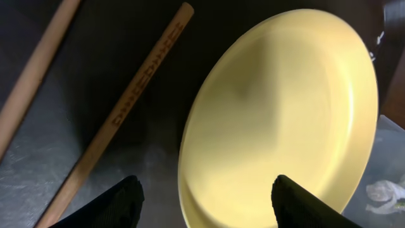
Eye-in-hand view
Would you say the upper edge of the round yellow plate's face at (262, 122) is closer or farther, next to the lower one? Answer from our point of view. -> closer
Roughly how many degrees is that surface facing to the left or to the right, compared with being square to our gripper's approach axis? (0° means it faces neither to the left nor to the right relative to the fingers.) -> 25 degrees right
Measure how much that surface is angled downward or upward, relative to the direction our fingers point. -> 14 degrees up
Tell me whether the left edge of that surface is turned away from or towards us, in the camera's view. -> towards
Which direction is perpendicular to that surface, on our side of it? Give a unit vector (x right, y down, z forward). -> [0.40, 0.20, -0.89]
